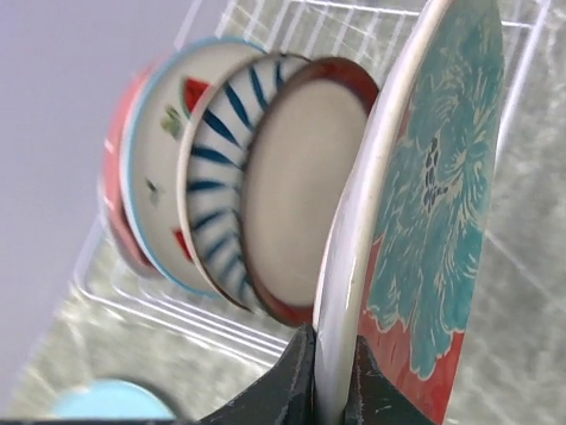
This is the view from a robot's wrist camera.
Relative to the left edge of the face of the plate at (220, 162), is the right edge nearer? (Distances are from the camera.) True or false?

false

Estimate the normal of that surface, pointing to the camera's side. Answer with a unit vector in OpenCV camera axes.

x=0.71, y=0.13, z=-0.69

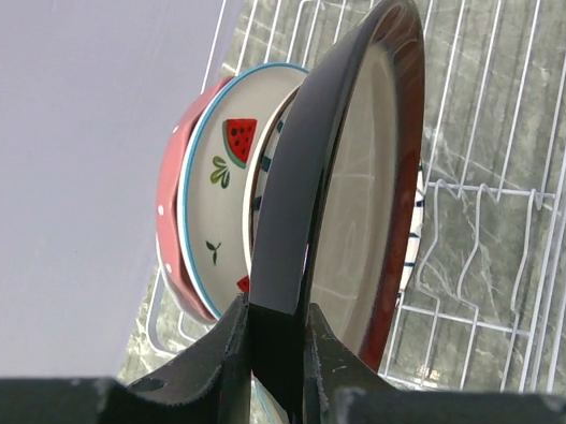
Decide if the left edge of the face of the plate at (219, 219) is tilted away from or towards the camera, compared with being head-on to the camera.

towards the camera

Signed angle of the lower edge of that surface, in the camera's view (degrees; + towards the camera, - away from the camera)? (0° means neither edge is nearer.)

-4

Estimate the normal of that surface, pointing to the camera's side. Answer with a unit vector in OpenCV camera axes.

x=0.77, y=0.04, z=-0.63

